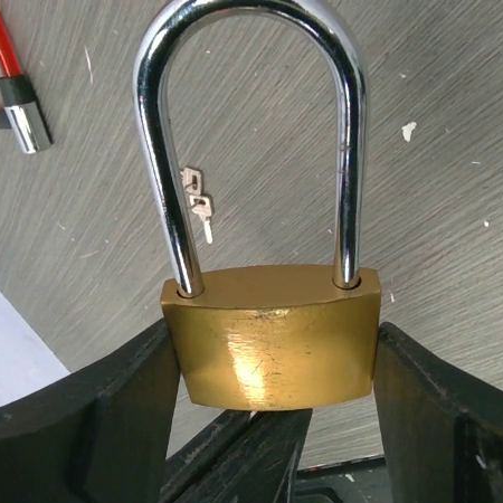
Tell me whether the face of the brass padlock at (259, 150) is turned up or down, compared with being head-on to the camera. down
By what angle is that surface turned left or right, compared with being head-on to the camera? left by 36 deg
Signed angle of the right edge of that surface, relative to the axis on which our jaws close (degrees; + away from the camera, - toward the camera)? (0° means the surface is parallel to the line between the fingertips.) -31
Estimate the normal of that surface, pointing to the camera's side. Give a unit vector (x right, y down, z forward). (-0.56, 0.45, -0.69)
